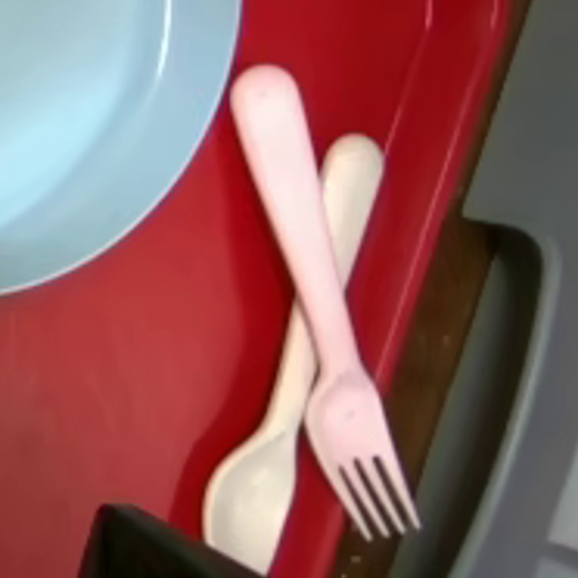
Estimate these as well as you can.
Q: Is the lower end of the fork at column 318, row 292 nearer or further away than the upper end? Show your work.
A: Ends: lower column 383, row 538; upper column 257, row 67
Axis, upper to lower (right, down, forward): [0.19, 0.94, 0.27]
Result: Further away.
